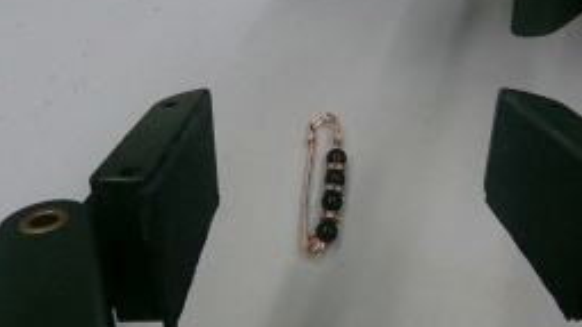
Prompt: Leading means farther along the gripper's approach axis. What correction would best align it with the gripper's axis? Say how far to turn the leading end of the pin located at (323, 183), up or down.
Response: turn it 39° down

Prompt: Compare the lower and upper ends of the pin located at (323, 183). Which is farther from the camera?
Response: upper

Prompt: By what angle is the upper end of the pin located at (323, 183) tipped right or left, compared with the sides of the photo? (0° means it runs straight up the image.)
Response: 4° right

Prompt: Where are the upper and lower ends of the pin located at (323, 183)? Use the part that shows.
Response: (328, 113) and (317, 255)

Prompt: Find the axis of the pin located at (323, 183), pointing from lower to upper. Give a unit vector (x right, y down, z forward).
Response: (0.10, -0.85, 0.52)

